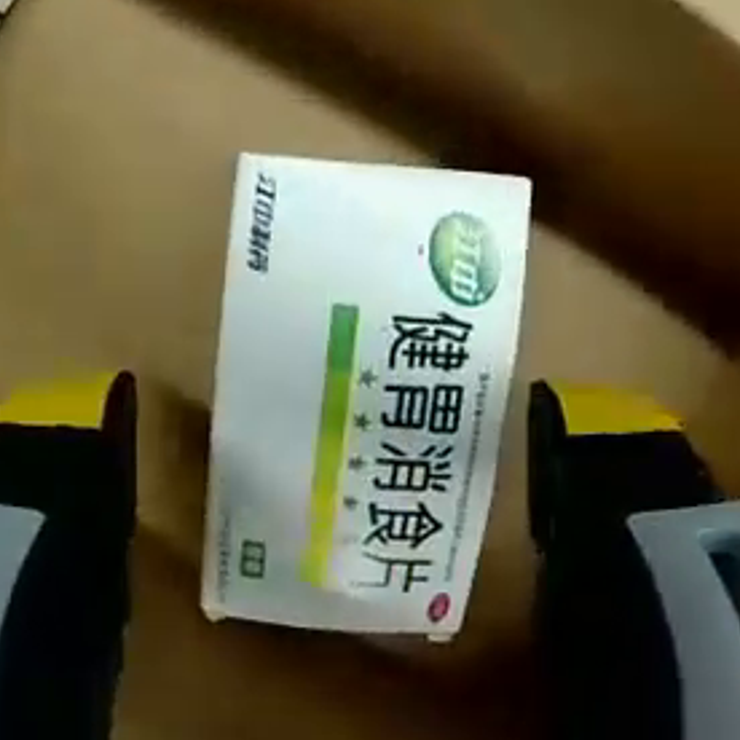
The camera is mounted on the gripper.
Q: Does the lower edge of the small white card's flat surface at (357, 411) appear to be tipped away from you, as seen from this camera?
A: yes
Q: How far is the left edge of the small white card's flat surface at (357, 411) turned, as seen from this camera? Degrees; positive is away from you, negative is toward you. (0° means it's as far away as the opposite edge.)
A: 0
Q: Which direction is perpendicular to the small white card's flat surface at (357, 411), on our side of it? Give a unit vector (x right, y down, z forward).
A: (0.02, 0.21, -0.98)
